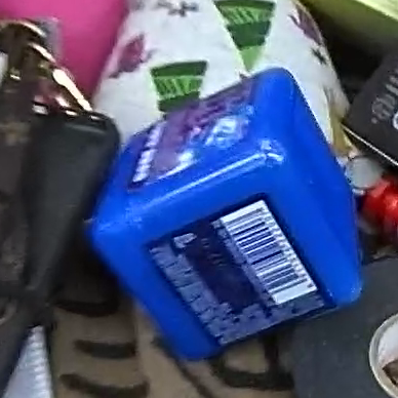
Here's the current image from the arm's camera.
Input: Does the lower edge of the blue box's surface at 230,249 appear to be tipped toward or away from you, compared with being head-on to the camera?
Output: Away from me
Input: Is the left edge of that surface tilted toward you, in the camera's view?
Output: No
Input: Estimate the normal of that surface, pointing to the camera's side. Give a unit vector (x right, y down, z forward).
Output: (-0.19, 0.50, -0.84)
